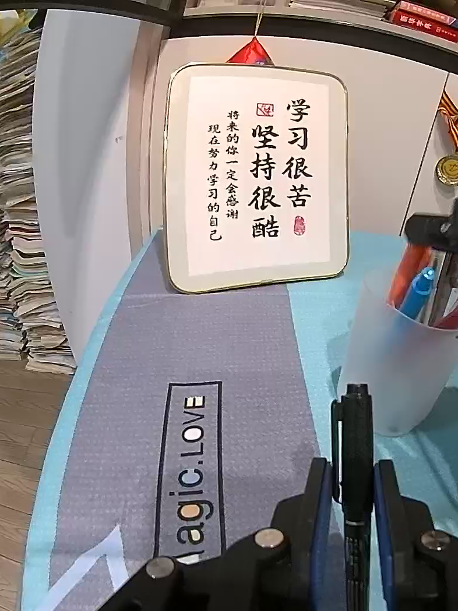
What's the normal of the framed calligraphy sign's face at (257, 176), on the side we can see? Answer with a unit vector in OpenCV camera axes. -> [0.19, 0.13, -0.97]
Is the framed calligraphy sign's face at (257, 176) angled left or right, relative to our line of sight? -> right
